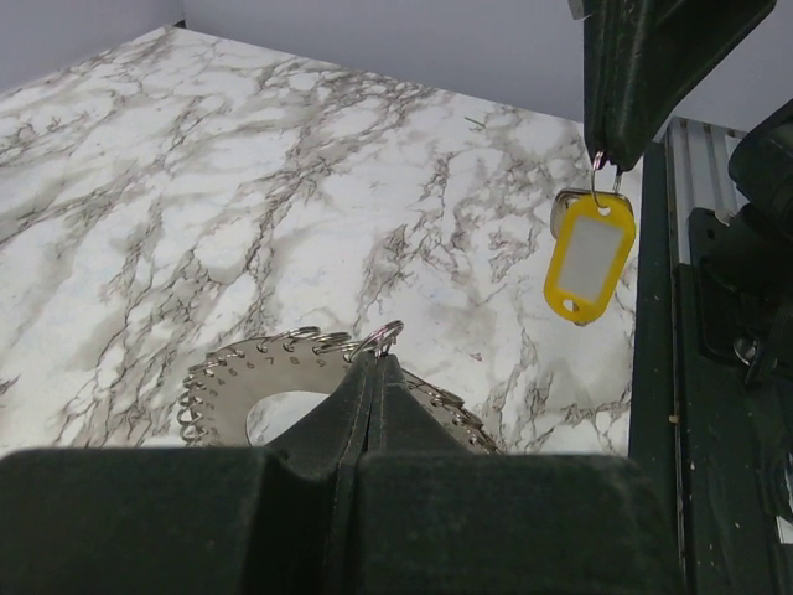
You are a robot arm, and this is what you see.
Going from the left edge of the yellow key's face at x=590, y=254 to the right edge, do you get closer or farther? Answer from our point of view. closer
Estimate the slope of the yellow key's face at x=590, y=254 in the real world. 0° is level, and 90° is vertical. 80°
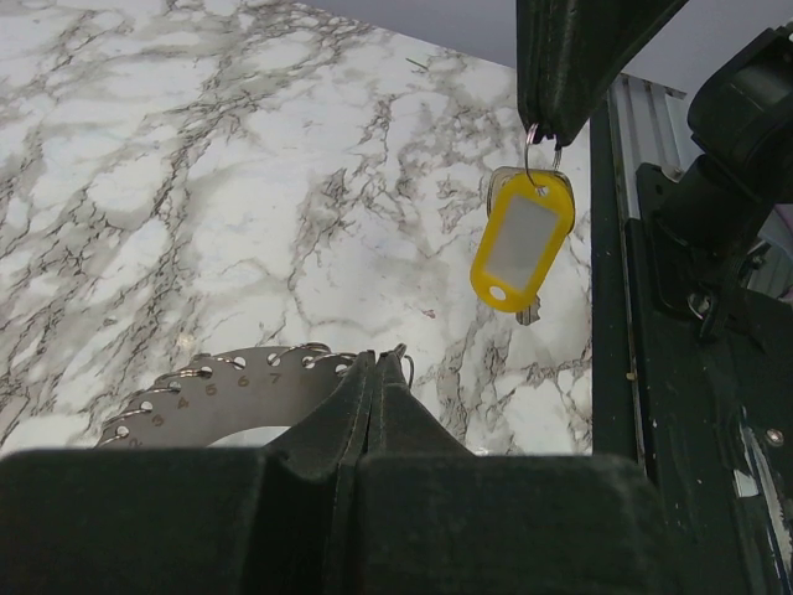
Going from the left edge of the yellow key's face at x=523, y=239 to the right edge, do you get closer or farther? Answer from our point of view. closer
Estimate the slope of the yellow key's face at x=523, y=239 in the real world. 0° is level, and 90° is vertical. 81°
